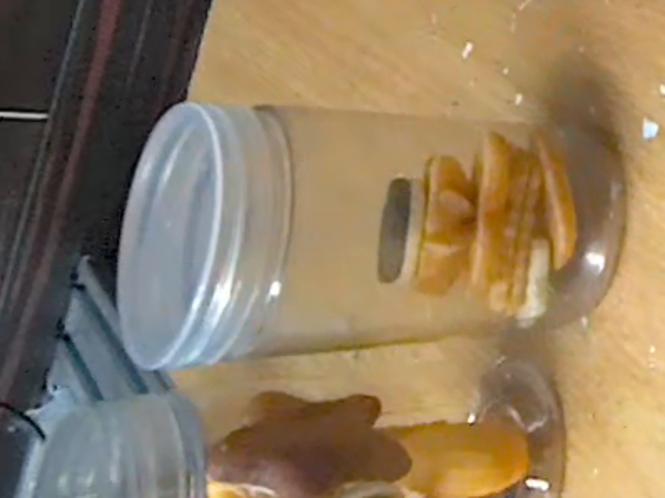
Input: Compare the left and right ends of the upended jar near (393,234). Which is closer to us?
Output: the left end
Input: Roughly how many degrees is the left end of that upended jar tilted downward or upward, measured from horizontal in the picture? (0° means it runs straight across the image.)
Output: 3° downward
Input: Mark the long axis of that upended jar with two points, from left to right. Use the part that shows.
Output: (120,247) and (622,222)
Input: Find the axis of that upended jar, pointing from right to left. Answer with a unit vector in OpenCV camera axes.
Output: (-0.85, -0.01, -0.52)
